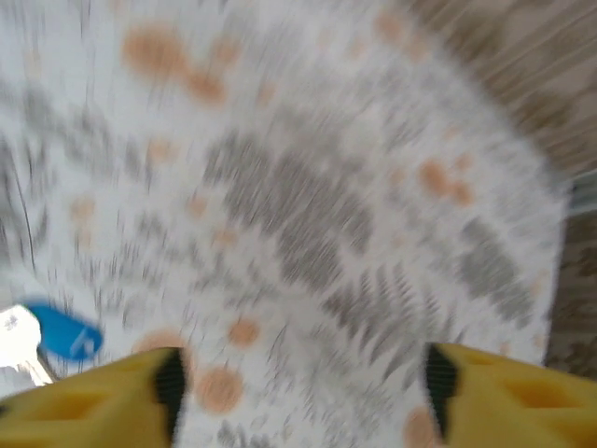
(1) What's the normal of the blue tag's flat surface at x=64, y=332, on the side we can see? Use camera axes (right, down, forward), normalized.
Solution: (0.46, -0.26, -0.85)
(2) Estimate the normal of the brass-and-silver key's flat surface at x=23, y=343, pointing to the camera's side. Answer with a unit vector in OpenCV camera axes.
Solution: (0.44, -0.24, -0.86)
